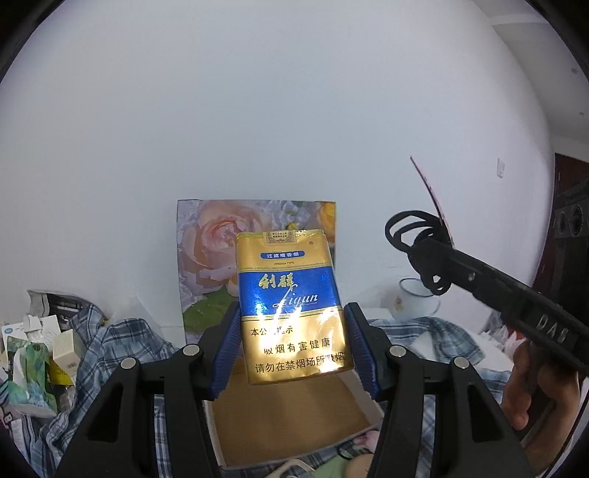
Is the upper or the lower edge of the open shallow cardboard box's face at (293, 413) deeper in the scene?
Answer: The upper edge.
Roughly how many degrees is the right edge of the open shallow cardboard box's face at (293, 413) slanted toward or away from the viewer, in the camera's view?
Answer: 7° away from the viewer.
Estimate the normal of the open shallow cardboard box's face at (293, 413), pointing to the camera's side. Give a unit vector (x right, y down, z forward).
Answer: (0.12, -0.93, -0.35)
